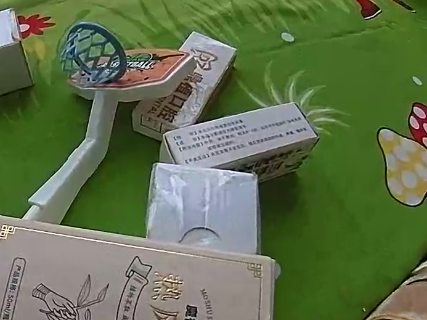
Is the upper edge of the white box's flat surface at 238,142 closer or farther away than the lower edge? Farther away.
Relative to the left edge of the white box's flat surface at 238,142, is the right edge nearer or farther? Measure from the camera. Farther.
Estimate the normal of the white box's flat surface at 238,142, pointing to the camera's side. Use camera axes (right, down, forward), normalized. [0.17, -0.57, -0.80]
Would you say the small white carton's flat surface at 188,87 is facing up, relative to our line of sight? Yes.
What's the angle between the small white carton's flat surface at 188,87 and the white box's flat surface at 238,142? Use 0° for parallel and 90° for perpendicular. 3 deg.
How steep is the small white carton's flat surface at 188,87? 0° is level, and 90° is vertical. 1 deg.
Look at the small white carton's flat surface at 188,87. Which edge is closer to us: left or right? Left.
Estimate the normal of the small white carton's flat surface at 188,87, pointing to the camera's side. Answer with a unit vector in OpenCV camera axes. [0.21, -0.53, -0.82]
